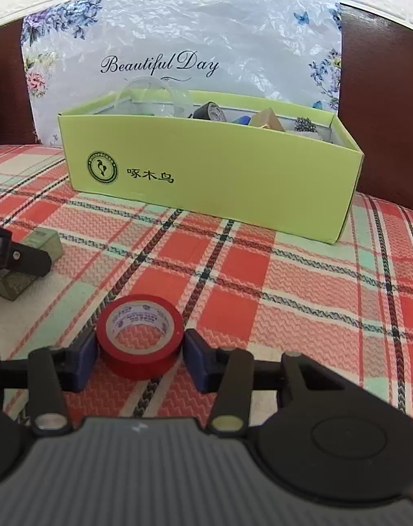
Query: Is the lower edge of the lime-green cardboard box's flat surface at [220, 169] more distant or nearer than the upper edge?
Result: More distant.
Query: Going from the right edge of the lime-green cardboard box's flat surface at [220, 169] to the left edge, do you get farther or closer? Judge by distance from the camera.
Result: Farther.
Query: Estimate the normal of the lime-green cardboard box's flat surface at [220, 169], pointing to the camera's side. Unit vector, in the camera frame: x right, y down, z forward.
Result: x=-0.28, y=0.63, z=-0.73
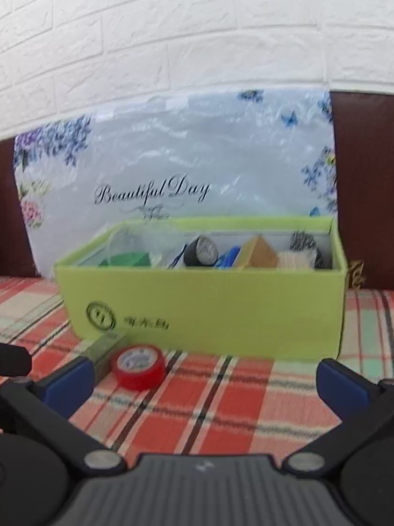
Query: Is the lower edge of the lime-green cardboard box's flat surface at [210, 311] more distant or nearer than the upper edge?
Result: More distant.
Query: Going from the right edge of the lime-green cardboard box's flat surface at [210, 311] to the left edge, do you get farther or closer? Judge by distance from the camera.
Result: Farther.
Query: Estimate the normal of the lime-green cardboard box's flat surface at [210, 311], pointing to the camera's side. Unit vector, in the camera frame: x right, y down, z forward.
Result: x=-0.30, y=0.41, z=-0.86
